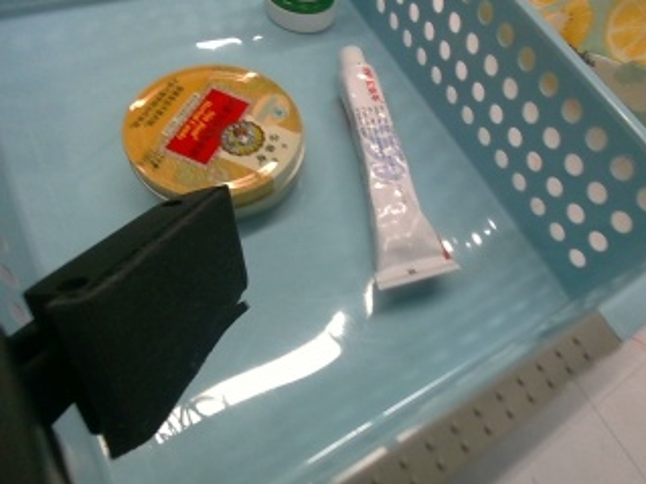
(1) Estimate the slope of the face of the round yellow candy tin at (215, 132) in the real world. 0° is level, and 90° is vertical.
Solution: 1 degree
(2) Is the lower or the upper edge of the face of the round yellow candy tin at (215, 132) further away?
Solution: Upper
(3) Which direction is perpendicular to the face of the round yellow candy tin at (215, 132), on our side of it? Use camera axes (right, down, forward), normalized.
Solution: x=0.01, y=-0.43, z=-0.90
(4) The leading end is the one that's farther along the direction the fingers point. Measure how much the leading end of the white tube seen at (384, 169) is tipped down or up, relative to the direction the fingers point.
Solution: 52 degrees up
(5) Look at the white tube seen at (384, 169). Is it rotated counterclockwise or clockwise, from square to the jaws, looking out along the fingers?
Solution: Counterclockwise
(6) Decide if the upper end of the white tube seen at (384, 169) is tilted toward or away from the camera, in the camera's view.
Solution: Away
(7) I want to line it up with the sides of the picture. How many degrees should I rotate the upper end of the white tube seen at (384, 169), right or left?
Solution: Turn it 16 degrees right
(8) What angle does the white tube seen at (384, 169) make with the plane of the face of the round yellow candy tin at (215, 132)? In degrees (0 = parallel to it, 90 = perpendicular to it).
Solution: 2 degrees
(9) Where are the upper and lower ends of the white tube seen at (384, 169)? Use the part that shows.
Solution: (349, 47) and (417, 280)
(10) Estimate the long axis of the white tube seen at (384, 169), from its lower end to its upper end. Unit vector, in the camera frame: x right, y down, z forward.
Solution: x=-0.20, y=-0.90, z=0.39
